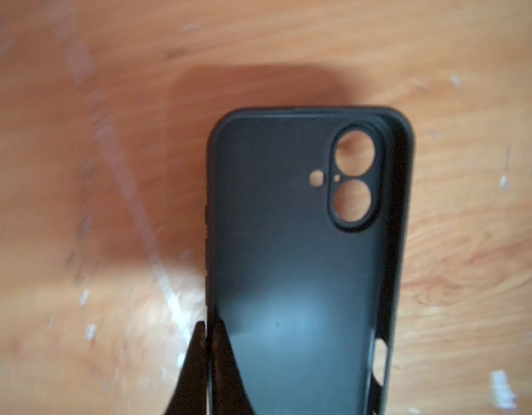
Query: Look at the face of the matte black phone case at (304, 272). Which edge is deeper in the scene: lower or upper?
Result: Lower
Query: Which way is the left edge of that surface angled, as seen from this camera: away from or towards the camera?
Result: Towards
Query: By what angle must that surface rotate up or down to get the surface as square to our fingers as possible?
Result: Turn it down by 17 degrees
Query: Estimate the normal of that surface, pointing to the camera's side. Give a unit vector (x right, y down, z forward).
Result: [0.30, 0.20, -0.93]
